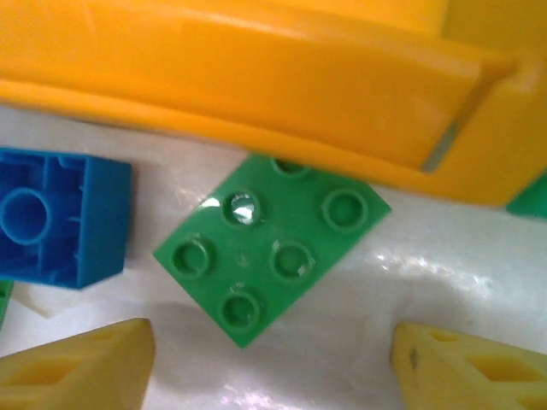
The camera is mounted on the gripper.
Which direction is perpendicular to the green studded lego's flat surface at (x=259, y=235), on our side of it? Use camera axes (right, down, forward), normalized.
x=-0.13, y=0.05, z=-0.99
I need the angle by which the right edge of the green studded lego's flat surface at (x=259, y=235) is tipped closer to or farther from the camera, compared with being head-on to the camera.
10 degrees closer
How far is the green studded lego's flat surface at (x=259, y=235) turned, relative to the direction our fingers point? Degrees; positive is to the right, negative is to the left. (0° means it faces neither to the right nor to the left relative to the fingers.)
-9
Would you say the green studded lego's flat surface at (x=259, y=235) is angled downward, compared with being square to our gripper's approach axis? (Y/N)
N
